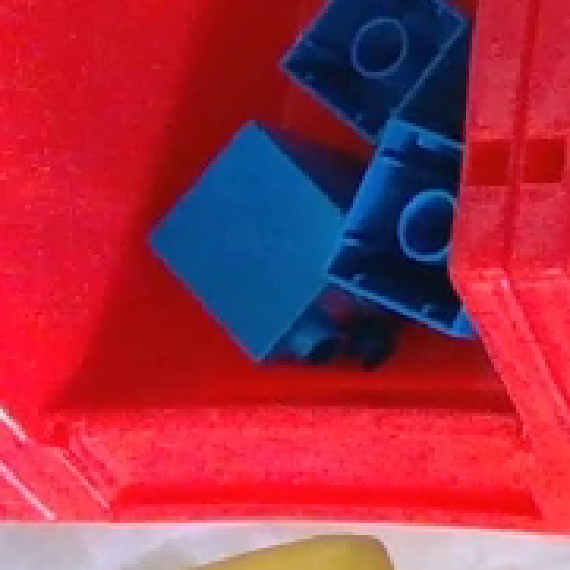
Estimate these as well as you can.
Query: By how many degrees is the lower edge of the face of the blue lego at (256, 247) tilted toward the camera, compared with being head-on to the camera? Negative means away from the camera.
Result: 11
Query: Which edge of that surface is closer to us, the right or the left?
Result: Right.
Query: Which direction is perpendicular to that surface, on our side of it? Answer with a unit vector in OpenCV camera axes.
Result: x=-0.60, y=-0.13, z=-0.79
